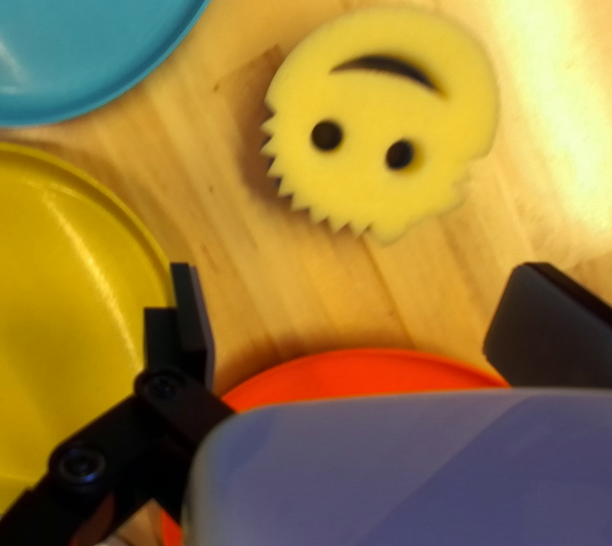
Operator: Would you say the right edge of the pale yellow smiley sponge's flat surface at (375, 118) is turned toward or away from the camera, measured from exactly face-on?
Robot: Away
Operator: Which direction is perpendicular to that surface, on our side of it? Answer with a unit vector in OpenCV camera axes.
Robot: (0.11, 0.26, -0.96)
